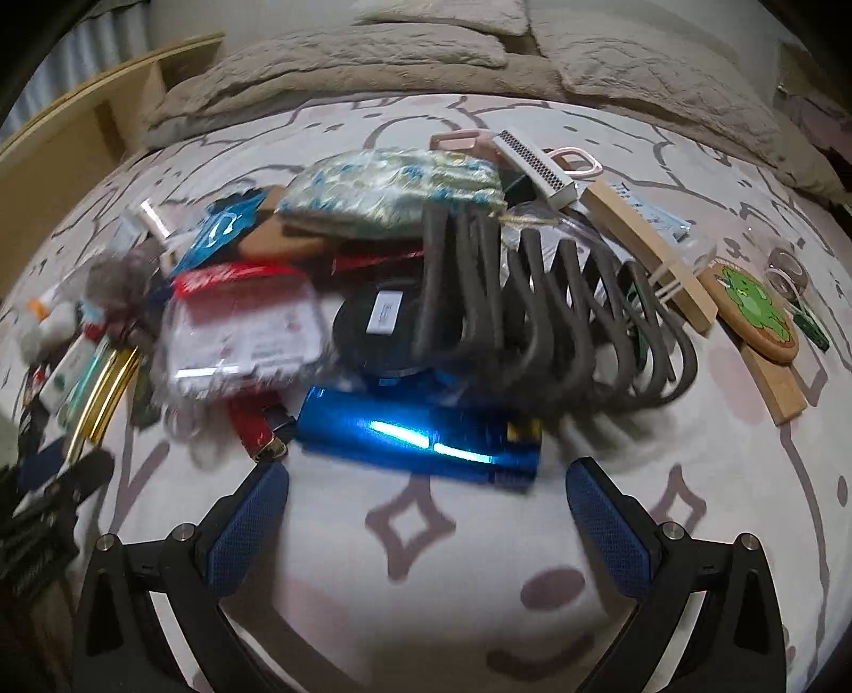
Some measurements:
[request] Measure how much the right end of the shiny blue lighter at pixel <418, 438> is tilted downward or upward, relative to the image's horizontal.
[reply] Down by 11°.
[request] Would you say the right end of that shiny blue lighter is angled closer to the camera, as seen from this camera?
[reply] Yep.
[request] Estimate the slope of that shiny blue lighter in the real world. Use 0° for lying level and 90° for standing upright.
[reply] 1°.
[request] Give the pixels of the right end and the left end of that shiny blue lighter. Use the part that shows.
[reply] <538, 458> and <299, 412>
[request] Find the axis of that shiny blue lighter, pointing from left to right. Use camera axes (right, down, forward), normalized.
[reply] x=0.98, y=0.15, z=-0.16
